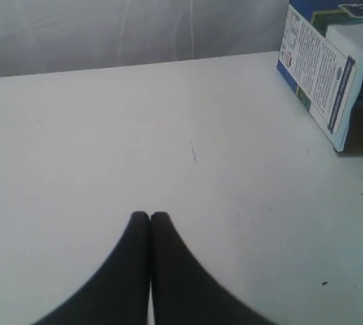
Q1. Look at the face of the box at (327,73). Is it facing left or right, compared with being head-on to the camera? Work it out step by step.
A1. Normal (right, down, forward): x=-0.99, y=0.09, z=-0.07
Result: Left.

